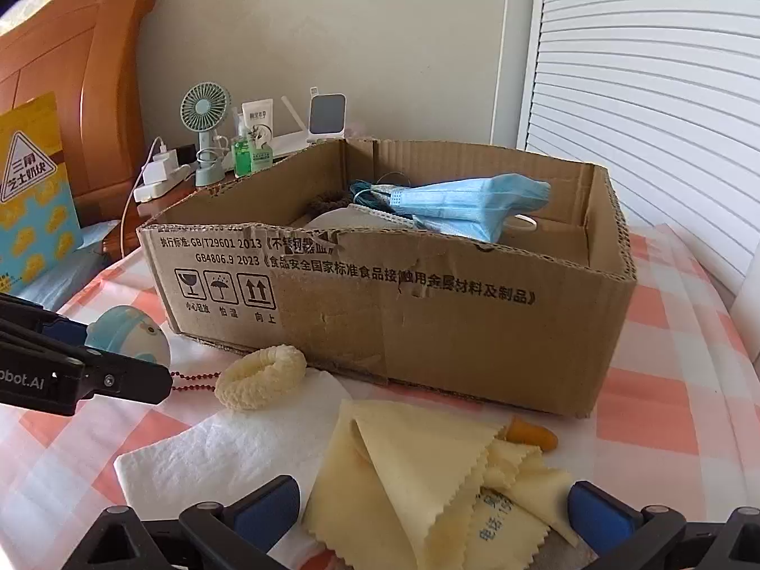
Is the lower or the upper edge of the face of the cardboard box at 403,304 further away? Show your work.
Normal (right, down, forward): x=-0.38, y=0.47, z=-0.80
Result: lower
